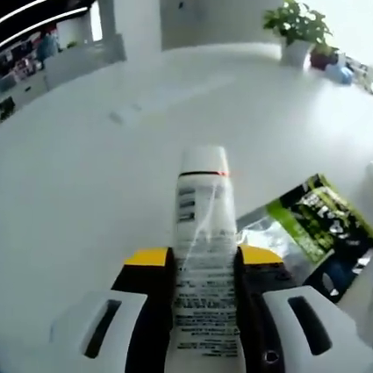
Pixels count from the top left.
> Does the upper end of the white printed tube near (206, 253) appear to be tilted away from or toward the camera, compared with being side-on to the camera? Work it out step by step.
Ends: upper (205, 146); lower (204, 357)
Axis, lower to upper (right, down, forward): (0.06, -0.81, 0.59)
Result: Away.
